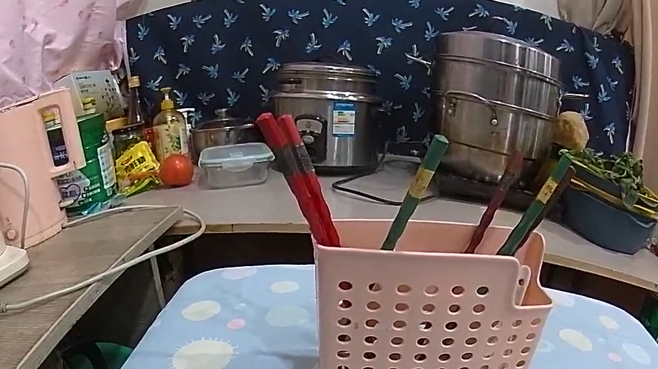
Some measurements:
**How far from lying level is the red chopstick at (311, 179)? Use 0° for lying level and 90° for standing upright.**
61 degrees.

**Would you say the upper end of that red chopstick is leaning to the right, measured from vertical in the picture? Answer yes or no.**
No.

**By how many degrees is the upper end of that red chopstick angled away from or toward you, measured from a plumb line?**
25 degrees toward me.

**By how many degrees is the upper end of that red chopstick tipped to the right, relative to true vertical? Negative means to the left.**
-16

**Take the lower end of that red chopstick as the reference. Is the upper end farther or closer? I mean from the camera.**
Closer.

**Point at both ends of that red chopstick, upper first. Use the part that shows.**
(284, 114) and (336, 246)

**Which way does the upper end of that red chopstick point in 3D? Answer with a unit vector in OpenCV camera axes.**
x=-0.24, y=-0.75, z=-0.62

